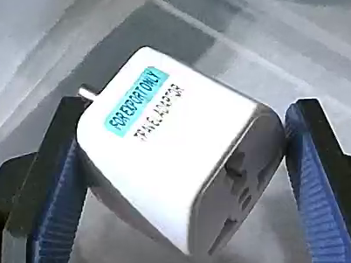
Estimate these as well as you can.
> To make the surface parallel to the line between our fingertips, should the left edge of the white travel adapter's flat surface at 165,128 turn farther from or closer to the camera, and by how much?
Turn it 8° closer to the camera.
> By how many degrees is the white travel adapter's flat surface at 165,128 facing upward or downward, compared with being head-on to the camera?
24° up.
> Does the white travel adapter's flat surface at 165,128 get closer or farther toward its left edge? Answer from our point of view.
Farther.
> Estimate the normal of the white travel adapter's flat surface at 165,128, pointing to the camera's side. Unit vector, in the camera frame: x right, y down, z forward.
x=-0.14, y=-0.40, z=-0.90
